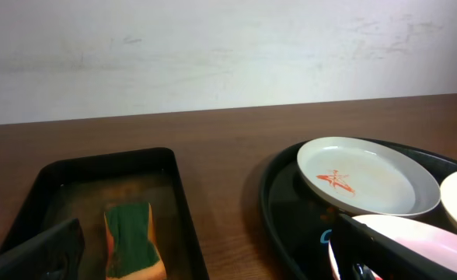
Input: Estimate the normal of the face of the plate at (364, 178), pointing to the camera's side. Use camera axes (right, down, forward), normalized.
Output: [0.05, -0.84, -0.53]
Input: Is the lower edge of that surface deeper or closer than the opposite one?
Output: closer
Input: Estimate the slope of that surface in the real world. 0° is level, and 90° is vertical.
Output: 3°
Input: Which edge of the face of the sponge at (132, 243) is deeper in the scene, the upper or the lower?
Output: the upper edge
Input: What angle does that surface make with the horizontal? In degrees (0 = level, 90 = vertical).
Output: 3°
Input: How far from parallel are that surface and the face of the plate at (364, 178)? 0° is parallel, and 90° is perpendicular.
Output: 2°
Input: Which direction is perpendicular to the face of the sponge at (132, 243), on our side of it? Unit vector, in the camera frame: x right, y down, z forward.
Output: [0.01, -0.85, -0.52]
